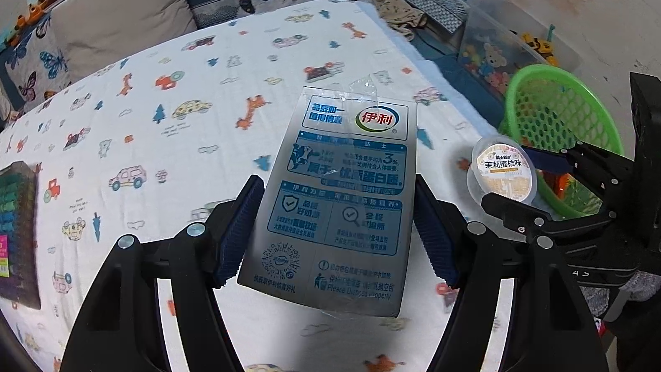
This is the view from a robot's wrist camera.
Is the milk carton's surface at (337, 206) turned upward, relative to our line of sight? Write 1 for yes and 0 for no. 1
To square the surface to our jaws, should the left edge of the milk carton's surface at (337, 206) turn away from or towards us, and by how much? turn it towards us by 1 degree
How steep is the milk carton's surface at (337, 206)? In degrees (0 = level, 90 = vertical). 5 degrees
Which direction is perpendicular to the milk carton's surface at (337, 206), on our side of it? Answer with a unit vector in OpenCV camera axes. (-0.01, -0.39, -0.92)
